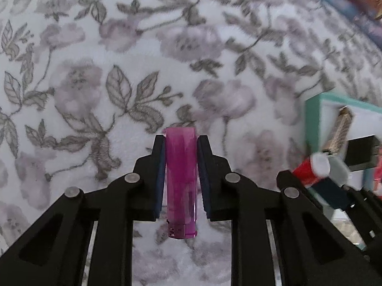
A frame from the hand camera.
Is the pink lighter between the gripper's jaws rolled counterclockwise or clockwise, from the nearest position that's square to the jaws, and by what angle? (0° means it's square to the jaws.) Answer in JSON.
{"direction": "CCW", "degrees": 2}
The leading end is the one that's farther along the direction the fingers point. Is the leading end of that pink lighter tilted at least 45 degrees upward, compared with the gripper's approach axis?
yep
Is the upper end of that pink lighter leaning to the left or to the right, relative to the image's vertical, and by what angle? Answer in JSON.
{"direction": "left", "degrees": 1}
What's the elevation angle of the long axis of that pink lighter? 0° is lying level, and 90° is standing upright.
11 degrees
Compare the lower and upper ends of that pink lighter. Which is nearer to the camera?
upper
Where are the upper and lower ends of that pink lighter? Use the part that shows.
(180,127) and (183,238)
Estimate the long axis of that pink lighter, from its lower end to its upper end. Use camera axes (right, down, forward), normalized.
(-0.03, -0.99, -0.11)
